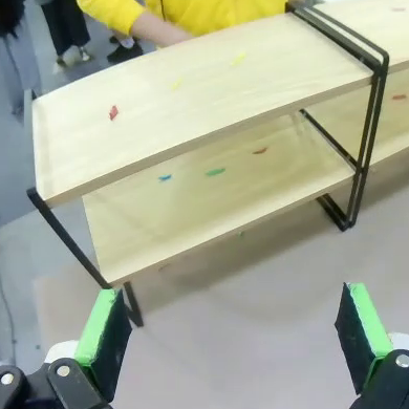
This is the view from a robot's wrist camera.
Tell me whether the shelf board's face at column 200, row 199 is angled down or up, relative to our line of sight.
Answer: up
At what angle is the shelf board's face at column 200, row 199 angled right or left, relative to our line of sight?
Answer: left by 12°
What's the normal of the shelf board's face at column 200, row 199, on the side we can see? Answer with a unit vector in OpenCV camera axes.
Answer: x=-0.15, y=-0.60, z=-0.79
